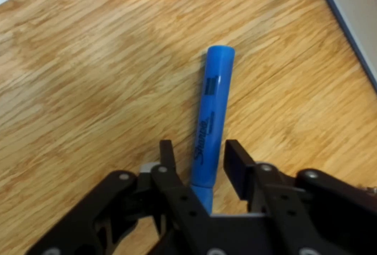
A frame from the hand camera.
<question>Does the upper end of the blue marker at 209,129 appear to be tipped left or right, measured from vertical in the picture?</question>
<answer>right</answer>
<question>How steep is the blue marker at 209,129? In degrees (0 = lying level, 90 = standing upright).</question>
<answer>3 degrees</answer>
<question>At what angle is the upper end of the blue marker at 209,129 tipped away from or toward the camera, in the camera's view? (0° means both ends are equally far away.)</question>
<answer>1 degree away</answer>
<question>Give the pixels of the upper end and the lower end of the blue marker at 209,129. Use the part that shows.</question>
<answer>222,45 and 197,211</answer>
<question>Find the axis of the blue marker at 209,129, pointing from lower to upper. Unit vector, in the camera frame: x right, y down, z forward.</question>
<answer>[0.15, -0.99, 0.02]</answer>
